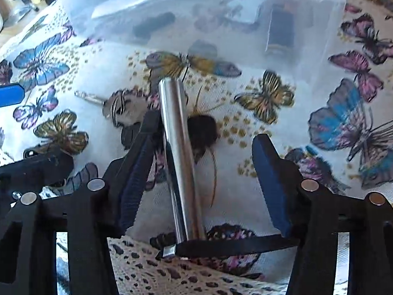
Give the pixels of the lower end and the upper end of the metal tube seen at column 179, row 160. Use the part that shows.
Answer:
column 191, row 241 and column 170, row 77
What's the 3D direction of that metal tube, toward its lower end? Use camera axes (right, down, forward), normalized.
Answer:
(0.14, 0.93, -0.33)
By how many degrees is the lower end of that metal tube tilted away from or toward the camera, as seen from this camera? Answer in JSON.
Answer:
{"direction": "toward", "degrees": 19}
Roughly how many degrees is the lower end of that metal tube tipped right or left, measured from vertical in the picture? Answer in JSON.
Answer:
{"direction": "right", "degrees": 7}
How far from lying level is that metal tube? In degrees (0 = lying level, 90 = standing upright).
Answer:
7°.
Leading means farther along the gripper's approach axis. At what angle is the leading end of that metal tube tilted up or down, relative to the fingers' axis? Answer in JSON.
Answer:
{"direction": "up", "degrees": 40}
